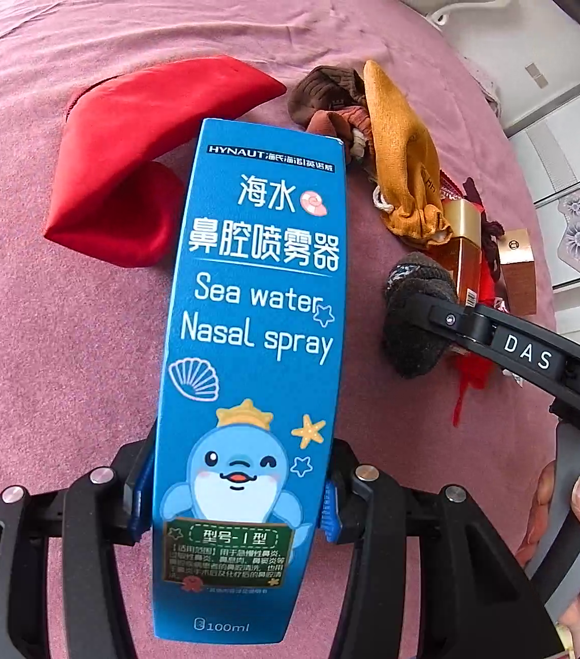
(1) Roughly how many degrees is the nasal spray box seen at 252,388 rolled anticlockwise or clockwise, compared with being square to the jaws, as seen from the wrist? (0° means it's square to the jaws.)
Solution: clockwise by 7°
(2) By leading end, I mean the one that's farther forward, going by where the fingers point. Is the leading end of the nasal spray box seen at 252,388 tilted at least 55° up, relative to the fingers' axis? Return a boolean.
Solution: true
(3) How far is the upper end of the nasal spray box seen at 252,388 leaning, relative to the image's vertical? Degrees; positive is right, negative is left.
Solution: 7
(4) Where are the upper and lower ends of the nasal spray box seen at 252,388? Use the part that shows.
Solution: 279,122 and 212,647
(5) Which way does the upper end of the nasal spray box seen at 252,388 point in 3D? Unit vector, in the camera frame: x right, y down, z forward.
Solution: [0.11, -0.99, 0.12]
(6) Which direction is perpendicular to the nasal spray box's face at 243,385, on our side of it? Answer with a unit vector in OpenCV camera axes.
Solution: [0.22, -0.09, -0.97]
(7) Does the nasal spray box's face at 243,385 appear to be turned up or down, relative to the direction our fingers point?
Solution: up
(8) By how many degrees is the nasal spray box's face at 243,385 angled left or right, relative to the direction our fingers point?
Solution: right by 2°
